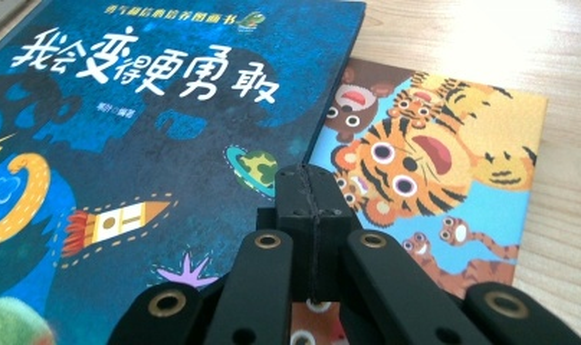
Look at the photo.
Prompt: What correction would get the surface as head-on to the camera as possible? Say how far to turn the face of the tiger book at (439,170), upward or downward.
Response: Turn it 29° down

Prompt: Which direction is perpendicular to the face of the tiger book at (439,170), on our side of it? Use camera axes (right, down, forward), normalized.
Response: x=-0.15, y=-0.47, z=-0.87

